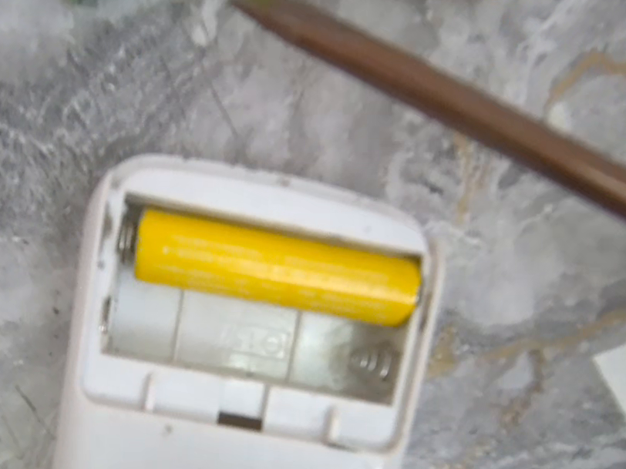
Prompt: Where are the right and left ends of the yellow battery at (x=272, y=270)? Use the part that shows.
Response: (x=418, y=296) and (x=135, y=246)

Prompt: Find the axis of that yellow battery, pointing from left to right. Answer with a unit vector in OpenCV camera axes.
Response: [0.95, 0.19, 0.25]

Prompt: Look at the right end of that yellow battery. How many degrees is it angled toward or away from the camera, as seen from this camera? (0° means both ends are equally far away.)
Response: Away from the camera by 12°.

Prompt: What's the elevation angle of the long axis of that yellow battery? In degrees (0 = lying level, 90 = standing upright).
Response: 1°.

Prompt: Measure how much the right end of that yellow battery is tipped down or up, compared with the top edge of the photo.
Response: Down by 10°.

